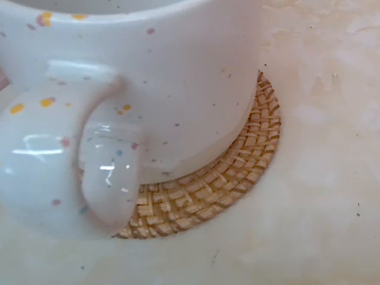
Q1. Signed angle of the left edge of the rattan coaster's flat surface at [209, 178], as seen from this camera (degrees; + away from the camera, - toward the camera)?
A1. 4

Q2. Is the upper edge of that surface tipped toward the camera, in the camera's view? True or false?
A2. false

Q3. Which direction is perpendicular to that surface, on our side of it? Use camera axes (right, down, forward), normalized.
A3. [-0.09, -0.57, -0.82]

